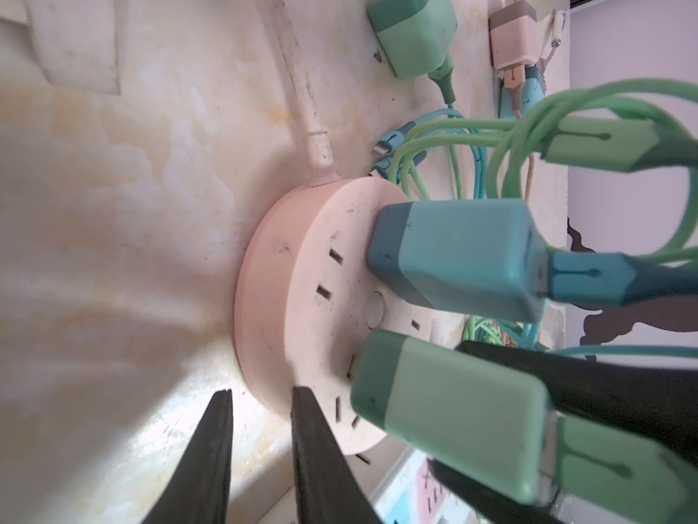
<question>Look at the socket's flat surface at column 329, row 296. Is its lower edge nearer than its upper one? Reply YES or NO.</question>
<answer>NO</answer>
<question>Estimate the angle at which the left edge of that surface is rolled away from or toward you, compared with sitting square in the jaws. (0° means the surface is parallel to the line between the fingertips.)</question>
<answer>Toward me by 34°.</answer>
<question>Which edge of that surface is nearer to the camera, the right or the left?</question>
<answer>The left edge.</answer>
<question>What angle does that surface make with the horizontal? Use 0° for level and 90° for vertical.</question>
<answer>3°.</answer>
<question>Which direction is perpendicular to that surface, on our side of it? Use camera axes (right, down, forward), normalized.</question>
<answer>(0.77, 0.08, -0.63)</answer>
